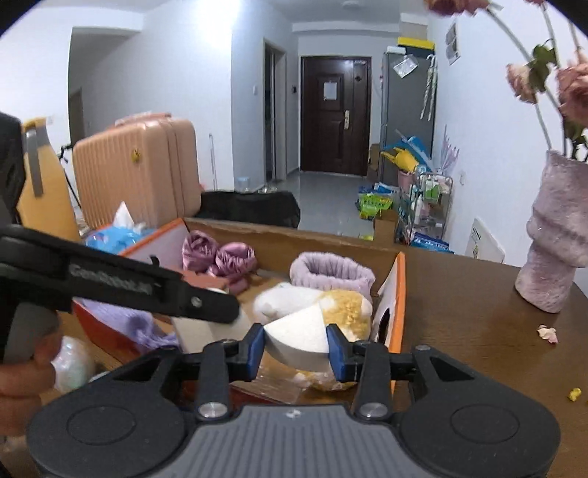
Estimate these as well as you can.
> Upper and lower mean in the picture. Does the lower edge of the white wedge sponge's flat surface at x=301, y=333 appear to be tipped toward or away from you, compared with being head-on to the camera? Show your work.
Normal (right, down, forward): (0.03, -0.90, -0.44)
Result: Toward
